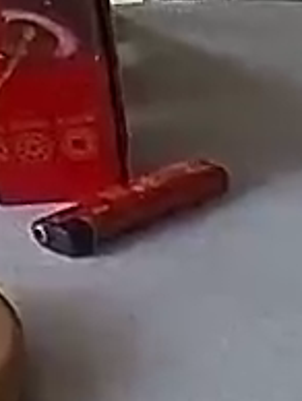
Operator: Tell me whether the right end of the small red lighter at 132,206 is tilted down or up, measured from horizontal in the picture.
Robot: Up.
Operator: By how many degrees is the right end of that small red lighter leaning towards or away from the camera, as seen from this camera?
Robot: Away by 39 degrees.
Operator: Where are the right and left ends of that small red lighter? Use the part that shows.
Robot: 225,169 and 40,247
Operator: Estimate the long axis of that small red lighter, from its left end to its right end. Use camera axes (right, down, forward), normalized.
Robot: (0.70, -0.33, 0.64)
